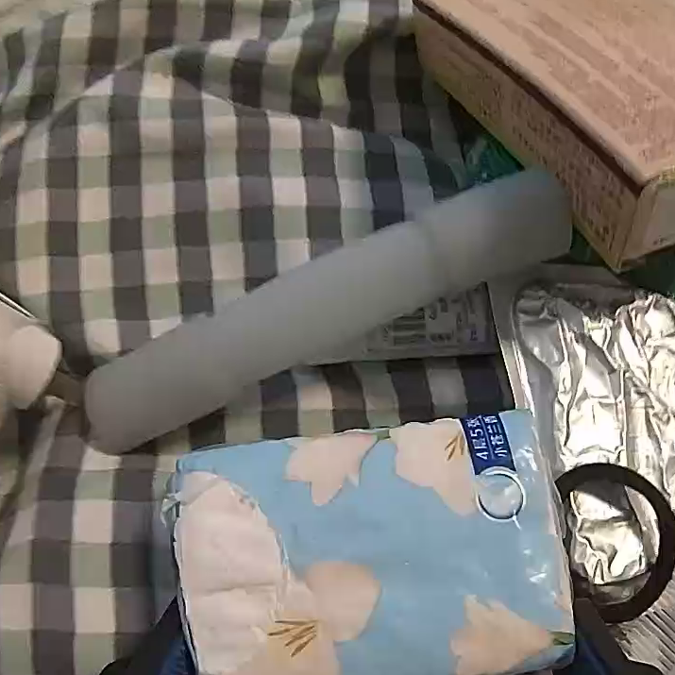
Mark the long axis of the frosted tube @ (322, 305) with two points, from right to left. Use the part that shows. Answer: (567, 199) and (87, 432)
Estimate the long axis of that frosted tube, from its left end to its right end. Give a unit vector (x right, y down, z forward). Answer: [0.90, -0.44, -0.01]
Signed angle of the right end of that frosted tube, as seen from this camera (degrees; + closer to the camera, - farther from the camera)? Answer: 1
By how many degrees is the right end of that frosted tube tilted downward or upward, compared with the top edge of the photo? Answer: 26° upward
